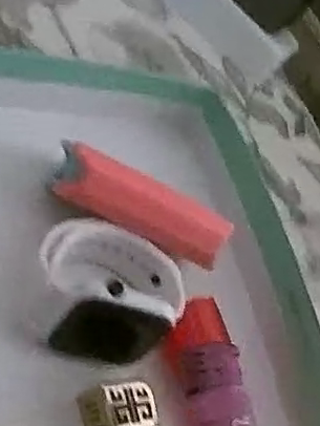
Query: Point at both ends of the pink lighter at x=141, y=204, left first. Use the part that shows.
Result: x=56, y=162 and x=223, y=250
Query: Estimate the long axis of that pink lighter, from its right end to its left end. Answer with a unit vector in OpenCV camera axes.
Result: x=-0.82, y=-0.42, z=-0.38
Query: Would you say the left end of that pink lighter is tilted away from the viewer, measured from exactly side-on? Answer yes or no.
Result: no
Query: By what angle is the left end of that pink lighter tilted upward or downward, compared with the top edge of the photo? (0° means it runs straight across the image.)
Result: up by 28 degrees
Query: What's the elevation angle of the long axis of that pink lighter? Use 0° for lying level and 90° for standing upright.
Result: 1 degree
